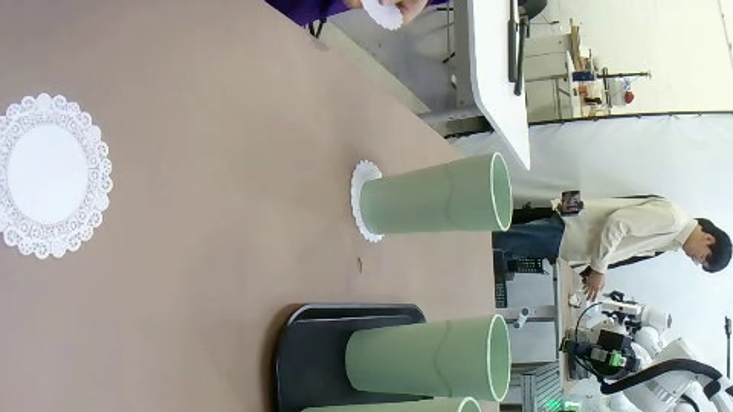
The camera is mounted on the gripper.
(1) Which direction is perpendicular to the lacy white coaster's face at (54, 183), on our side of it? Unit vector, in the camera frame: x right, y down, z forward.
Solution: x=0.90, y=-0.11, z=-0.42
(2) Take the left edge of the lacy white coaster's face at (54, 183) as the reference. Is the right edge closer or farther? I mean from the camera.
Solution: farther
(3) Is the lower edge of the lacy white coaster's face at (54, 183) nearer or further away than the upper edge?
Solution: nearer
